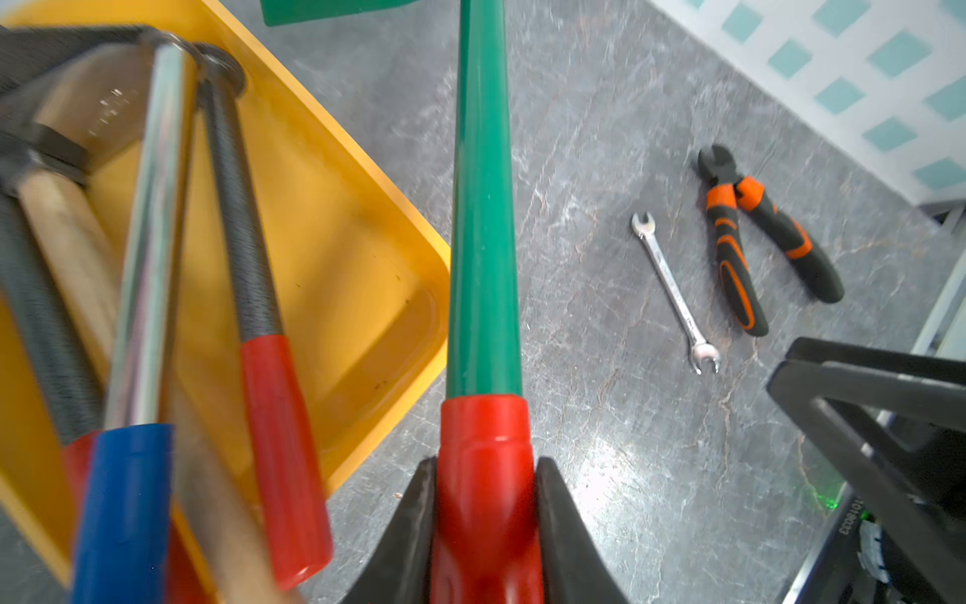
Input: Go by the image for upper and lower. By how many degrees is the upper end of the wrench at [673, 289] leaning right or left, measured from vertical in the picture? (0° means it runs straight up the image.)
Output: Left by 26°.
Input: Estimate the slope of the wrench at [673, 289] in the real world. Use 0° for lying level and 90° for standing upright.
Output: 0°.
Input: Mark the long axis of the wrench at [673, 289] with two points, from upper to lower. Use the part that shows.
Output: [636, 212] and [713, 374]
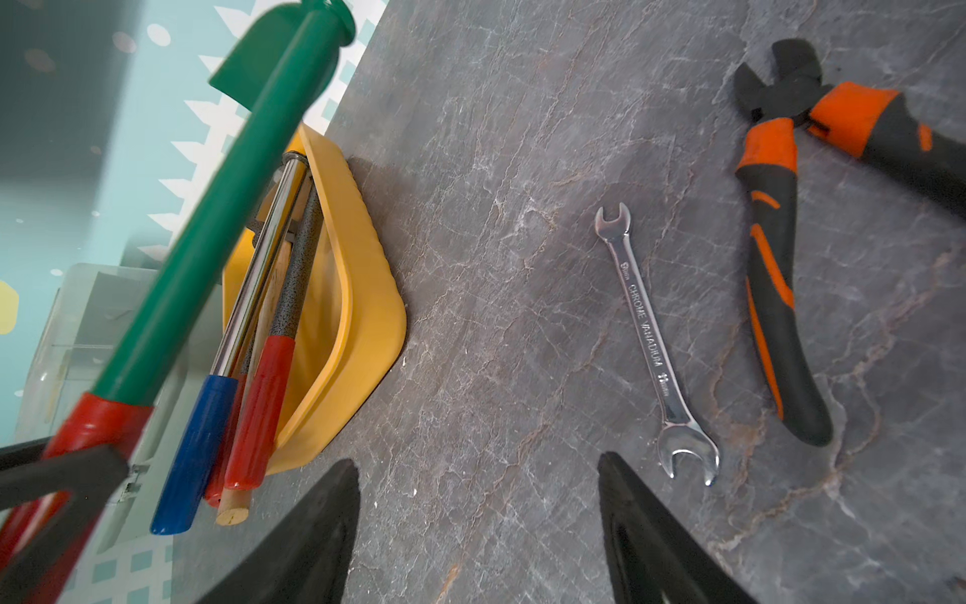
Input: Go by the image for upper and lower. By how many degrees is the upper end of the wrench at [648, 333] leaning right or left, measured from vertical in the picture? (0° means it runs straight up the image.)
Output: Left by 18°.
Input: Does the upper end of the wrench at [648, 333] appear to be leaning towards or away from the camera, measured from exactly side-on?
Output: Away from the camera.
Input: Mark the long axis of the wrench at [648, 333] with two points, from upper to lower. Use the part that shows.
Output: [607, 204] and [698, 486]
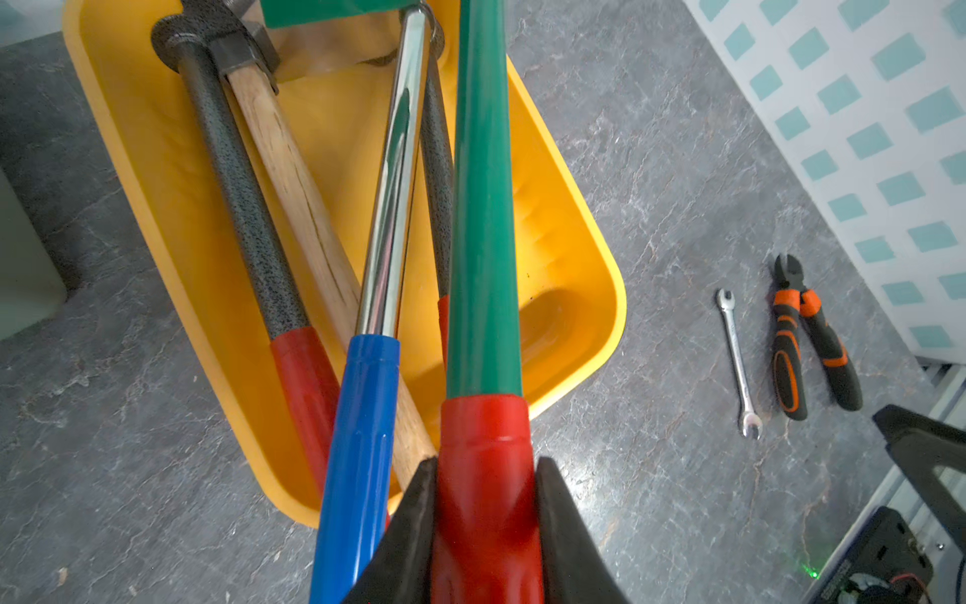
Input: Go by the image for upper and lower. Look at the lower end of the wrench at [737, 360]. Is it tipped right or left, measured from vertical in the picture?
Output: Right.
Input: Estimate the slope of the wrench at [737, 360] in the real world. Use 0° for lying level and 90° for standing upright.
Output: 0°.
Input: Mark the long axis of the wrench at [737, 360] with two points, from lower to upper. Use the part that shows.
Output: [754, 439] and [722, 289]
